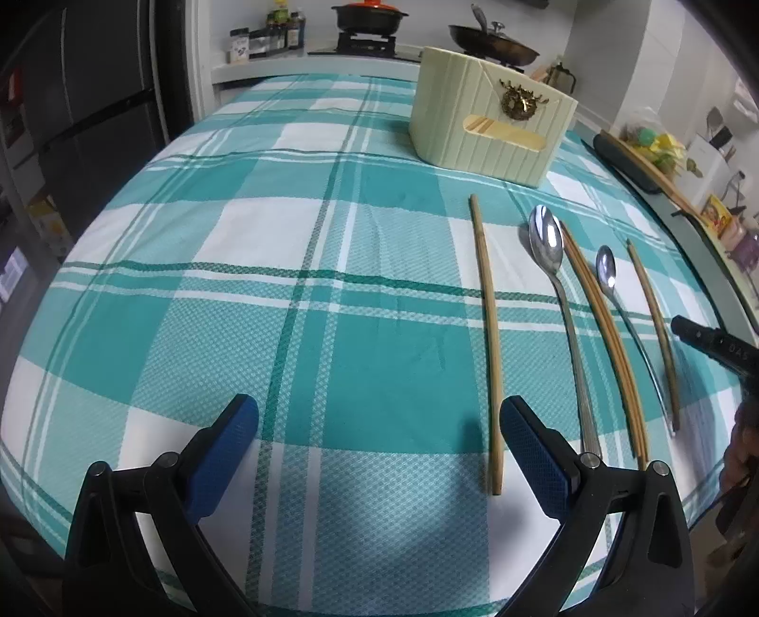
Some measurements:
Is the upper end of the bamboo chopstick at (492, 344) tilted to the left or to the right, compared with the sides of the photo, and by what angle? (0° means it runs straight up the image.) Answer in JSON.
{"direction": "left", "degrees": 4}
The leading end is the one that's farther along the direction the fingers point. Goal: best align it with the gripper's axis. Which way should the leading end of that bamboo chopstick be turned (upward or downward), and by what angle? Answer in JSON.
{"turn": "down", "degrees": 39}
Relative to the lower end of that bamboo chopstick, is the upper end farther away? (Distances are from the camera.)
Yep
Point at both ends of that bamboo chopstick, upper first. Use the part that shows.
(471, 194) and (493, 495)
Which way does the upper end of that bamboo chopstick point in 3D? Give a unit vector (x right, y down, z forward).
(0.14, -0.79, 0.59)
